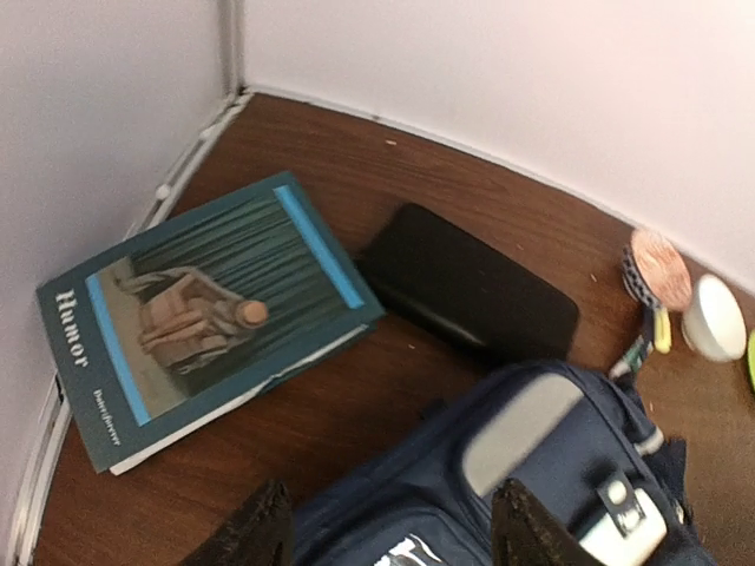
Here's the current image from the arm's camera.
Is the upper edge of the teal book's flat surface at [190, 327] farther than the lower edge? Yes.
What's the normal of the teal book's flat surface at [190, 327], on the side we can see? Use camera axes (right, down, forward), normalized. (0.20, -0.43, -0.88)
